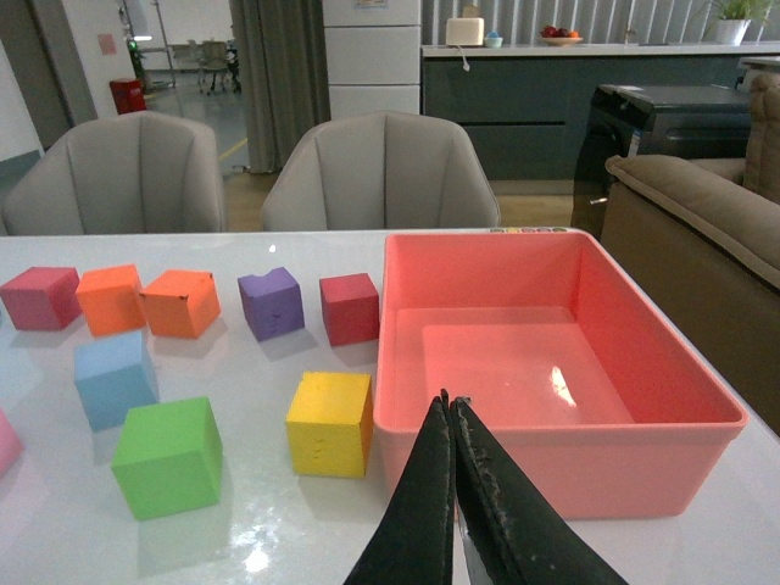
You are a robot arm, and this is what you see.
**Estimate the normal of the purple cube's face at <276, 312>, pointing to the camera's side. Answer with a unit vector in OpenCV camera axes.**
(0.51, 0.43, -0.74)

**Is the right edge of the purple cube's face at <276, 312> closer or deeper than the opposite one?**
deeper

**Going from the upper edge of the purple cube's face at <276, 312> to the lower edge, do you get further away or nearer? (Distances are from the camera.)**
further away

